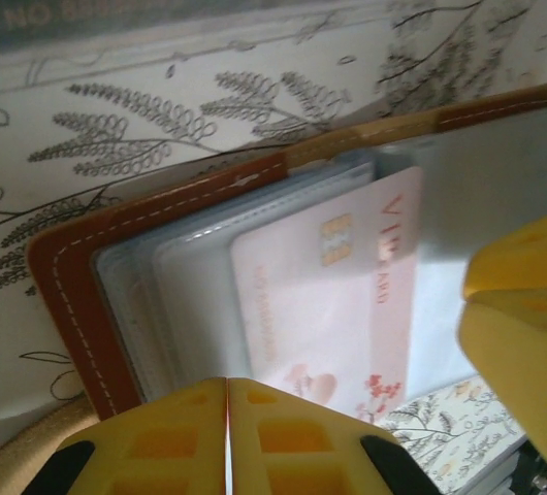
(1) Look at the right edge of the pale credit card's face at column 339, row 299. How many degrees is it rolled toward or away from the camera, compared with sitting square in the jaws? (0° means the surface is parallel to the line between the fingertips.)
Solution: 26 degrees away from the camera
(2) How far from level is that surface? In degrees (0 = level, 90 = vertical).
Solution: 2 degrees
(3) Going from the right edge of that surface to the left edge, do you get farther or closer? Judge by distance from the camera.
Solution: closer
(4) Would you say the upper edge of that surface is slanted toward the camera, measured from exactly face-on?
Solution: yep
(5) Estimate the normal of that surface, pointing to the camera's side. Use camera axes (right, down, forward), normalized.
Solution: (0.54, 0.34, -0.77)
